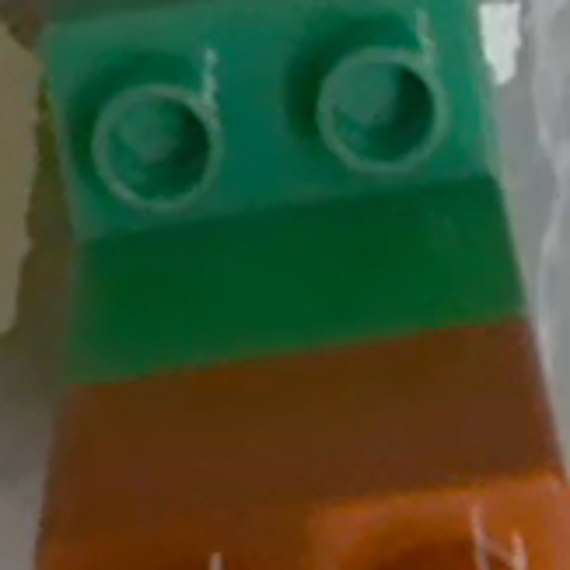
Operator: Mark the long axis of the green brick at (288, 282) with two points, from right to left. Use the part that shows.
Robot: (517, 244) and (57, 319)
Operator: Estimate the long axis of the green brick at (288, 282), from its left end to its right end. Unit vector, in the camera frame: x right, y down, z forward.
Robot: x=0.98, y=-0.15, z=0.09
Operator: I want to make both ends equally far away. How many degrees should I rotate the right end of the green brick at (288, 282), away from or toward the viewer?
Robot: Turn it 5° toward the viewer.
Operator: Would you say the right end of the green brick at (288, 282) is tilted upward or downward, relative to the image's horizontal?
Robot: Upward.
